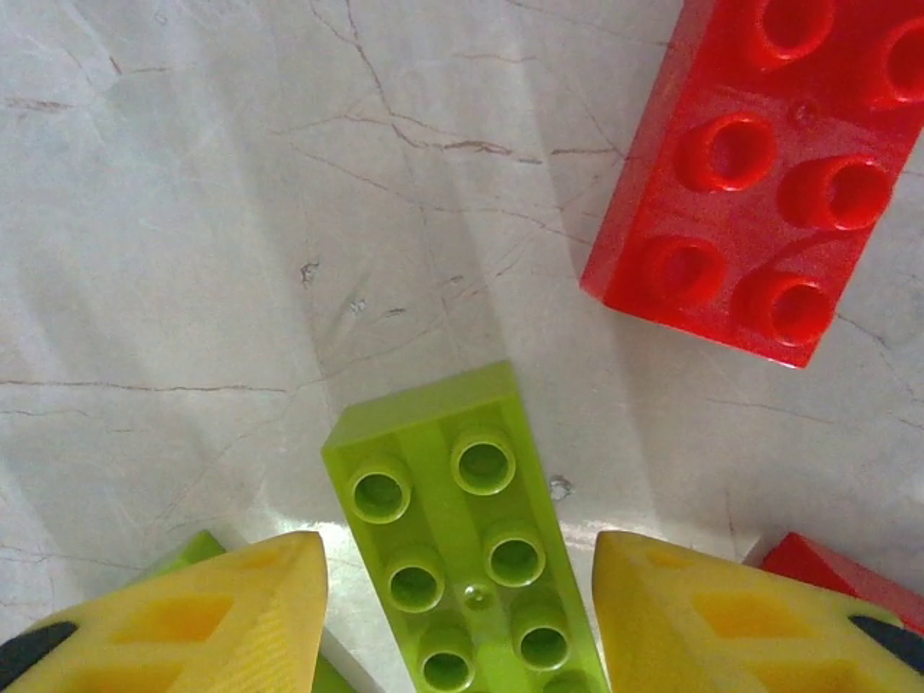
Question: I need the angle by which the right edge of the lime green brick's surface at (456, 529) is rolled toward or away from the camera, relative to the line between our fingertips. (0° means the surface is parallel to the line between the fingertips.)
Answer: 0 degrees

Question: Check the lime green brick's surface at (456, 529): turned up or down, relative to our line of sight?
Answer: down

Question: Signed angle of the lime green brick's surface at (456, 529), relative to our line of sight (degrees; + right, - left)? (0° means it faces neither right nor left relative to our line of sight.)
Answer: 0

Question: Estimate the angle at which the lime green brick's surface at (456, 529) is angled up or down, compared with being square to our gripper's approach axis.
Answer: 12 degrees up

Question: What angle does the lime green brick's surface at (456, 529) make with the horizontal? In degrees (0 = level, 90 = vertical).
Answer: 1 degree

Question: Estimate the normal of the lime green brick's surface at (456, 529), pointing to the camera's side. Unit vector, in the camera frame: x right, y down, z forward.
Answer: x=0.01, y=0.23, z=-0.97

